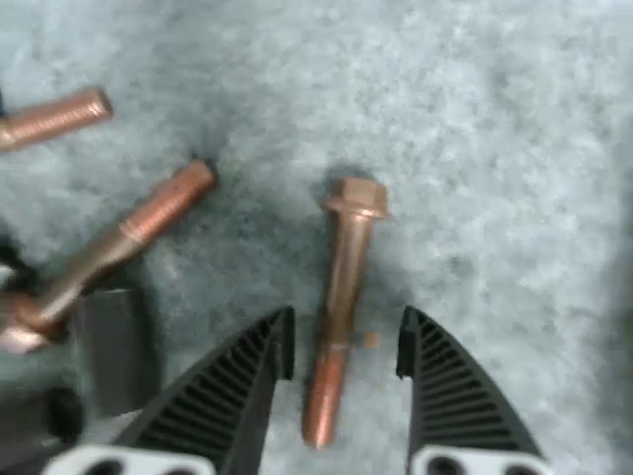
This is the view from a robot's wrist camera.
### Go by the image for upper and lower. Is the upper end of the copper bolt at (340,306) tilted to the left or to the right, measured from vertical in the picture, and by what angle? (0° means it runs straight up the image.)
10 degrees right

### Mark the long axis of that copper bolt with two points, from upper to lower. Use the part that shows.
(362,178) and (316,447)

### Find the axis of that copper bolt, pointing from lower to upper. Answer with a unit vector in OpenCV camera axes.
[0.17, -0.98, -0.05]

